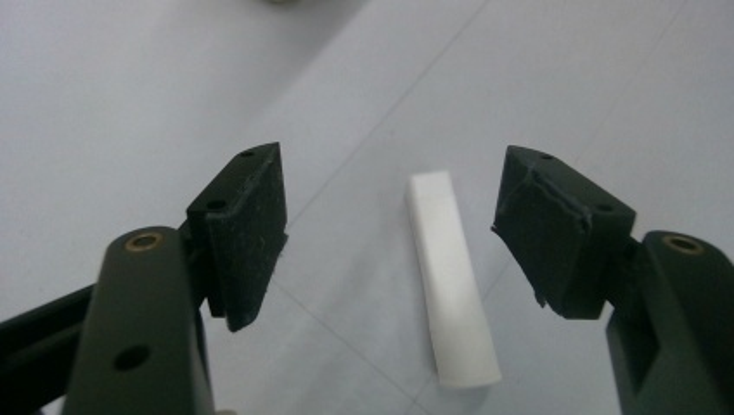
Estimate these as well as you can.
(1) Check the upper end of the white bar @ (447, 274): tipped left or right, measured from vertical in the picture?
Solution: Left
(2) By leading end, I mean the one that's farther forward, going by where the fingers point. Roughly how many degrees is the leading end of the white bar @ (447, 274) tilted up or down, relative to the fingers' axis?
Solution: 56° up
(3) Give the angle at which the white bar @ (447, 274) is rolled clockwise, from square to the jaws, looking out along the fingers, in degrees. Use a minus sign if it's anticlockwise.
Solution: -11
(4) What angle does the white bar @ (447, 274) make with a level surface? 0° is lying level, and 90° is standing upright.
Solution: 0°
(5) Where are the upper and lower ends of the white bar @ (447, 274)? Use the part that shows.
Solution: (425, 173) and (471, 387)
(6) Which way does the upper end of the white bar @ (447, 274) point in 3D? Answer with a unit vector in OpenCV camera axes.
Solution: x=-0.16, y=-0.94, z=0.29
